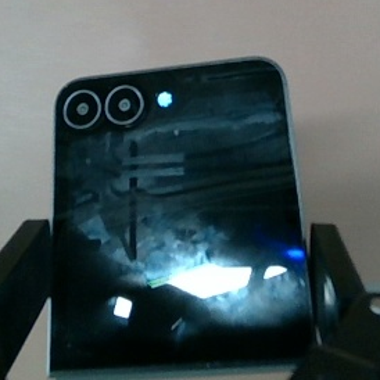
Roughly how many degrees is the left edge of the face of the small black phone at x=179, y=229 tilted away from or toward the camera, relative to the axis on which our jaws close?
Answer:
Away from the camera by 5 degrees.
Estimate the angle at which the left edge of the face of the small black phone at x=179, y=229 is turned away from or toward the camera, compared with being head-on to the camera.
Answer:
Away from the camera by 9 degrees.
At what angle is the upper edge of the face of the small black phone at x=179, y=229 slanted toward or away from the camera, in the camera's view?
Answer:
Away from the camera by 1 degree.
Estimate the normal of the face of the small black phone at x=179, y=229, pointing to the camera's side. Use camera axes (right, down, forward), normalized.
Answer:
(-0.14, -0.09, -0.99)
